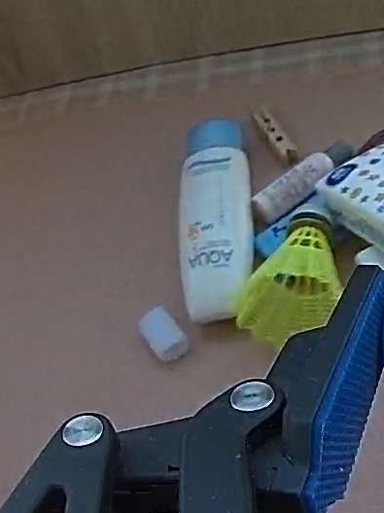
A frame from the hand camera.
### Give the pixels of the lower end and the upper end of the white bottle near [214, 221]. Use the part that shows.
[211, 323] and [223, 118]

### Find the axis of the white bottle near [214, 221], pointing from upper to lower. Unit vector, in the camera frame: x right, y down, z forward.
[-0.08, 0.85, -0.53]

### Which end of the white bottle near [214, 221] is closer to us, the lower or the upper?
Lower.

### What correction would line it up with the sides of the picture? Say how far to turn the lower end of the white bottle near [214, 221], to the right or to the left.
Turn it 3 degrees right.

